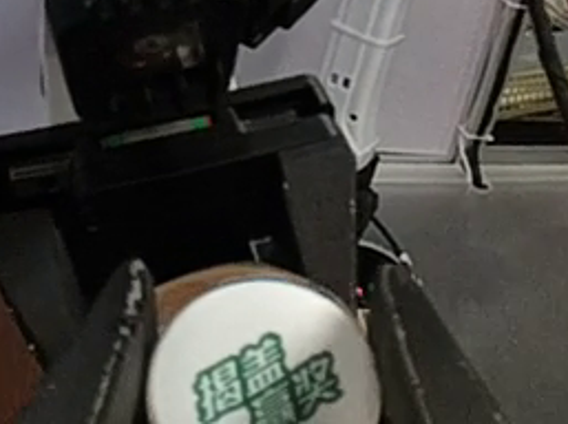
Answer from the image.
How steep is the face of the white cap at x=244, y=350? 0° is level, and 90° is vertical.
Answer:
28 deg
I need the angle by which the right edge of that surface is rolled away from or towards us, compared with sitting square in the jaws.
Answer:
2 deg away from us
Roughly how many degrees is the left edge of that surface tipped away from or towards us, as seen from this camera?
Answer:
1 deg towards us
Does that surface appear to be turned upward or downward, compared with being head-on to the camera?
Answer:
upward
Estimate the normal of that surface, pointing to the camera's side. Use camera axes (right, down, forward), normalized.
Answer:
[0.06, -0.45, -0.89]
